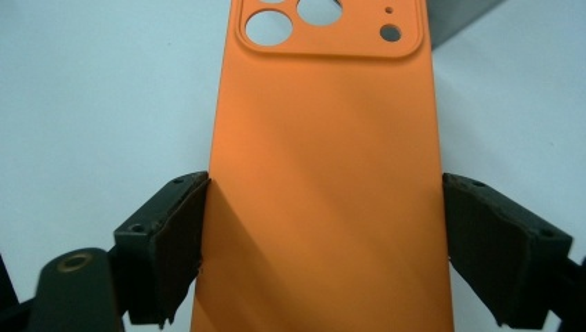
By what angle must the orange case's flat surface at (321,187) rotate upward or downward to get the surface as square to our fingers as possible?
Turn it 32 degrees downward.
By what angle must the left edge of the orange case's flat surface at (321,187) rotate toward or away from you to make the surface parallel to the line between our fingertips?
Turn it 2 degrees toward me.
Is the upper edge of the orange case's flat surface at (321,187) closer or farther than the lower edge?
Farther.
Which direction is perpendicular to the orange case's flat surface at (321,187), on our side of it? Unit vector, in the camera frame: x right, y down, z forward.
(-0.03, -0.23, -0.97)
